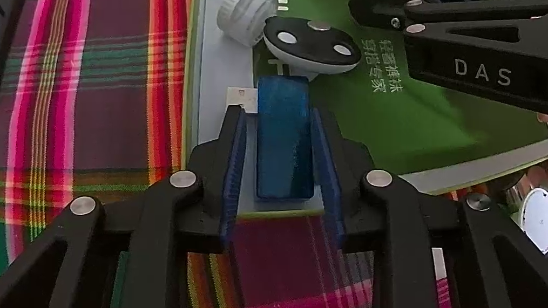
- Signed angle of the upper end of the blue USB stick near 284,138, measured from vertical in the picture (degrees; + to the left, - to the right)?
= 1
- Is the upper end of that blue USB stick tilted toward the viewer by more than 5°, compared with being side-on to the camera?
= no
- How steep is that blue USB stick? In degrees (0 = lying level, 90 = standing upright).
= 2°
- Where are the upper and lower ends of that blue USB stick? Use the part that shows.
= 283,76 and 285,201
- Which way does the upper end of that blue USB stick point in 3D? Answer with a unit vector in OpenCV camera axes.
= [0.00, -0.96, 0.27]
